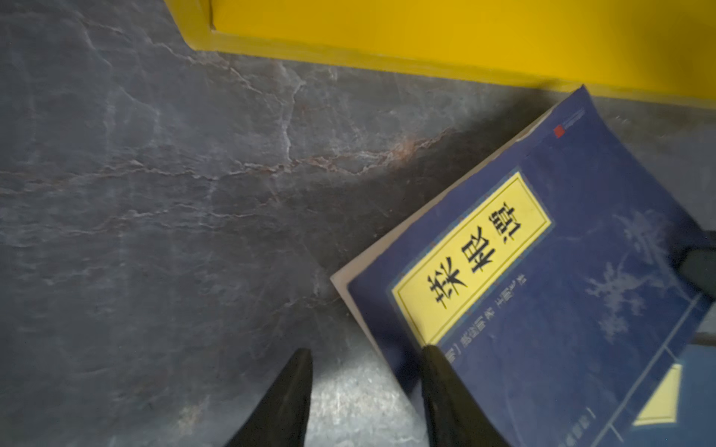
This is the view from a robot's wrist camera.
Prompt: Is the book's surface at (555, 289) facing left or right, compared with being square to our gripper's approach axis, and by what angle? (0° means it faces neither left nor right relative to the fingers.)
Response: 18 degrees right.

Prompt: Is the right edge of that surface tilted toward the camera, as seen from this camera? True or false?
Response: False.

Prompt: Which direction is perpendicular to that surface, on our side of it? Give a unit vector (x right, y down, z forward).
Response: [0.24, -0.15, -0.96]

